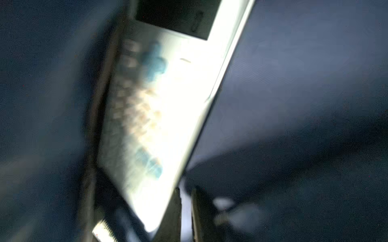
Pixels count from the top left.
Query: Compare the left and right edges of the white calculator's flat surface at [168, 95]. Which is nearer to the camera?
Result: the right edge
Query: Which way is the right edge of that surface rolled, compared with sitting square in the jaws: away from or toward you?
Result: toward me
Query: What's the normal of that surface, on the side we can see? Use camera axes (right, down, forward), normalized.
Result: x=-0.44, y=0.13, z=-0.89
